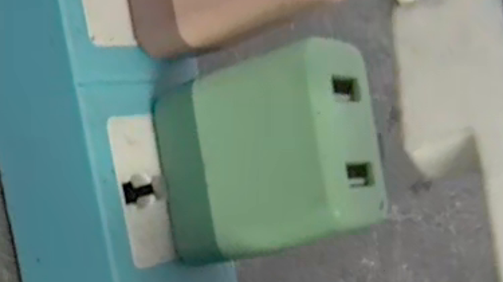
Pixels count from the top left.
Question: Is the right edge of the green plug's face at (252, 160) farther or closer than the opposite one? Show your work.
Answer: Normal (right, down, forward): [-0.50, 0.11, -0.86]
Result: closer

